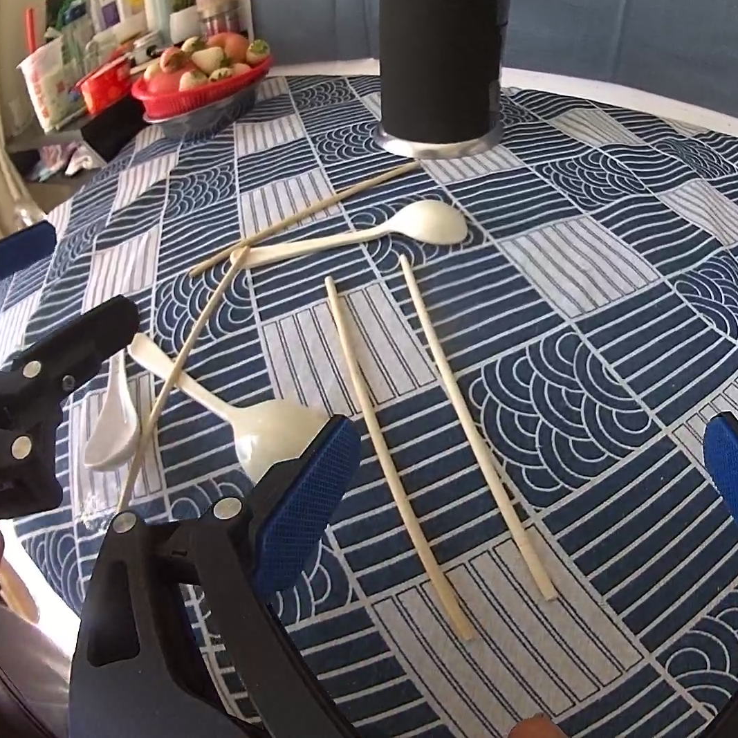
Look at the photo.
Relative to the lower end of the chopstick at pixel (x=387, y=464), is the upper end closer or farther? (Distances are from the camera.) Farther.
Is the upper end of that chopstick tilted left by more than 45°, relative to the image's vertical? No.
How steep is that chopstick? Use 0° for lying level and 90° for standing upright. 1°.
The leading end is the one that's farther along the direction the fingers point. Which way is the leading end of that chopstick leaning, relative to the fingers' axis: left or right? Left.
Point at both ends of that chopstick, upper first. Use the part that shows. (x=328, y=277) and (x=470, y=639)
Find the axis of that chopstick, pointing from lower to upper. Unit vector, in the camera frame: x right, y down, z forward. [-0.26, -0.78, 0.57]
